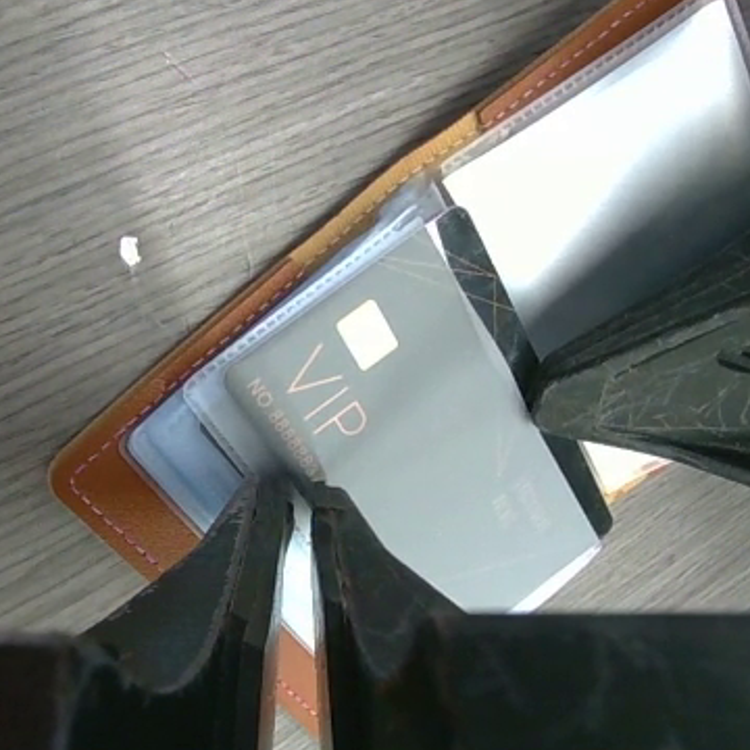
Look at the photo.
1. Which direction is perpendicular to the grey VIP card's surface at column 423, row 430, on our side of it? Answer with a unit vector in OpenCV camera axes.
x=0.45, y=0.28, z=-0.85
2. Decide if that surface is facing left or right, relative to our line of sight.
right
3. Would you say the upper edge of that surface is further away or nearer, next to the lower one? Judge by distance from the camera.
nearer
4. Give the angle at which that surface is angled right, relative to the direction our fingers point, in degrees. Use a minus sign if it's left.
25
